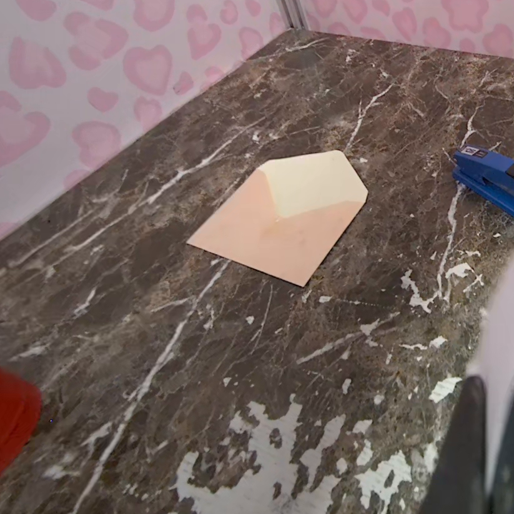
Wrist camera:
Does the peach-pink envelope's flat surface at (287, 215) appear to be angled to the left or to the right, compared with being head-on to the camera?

left

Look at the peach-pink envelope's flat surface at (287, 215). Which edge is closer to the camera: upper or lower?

lower

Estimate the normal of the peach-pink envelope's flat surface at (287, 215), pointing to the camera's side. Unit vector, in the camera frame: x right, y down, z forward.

[-0.38, -0.61, -0.70]

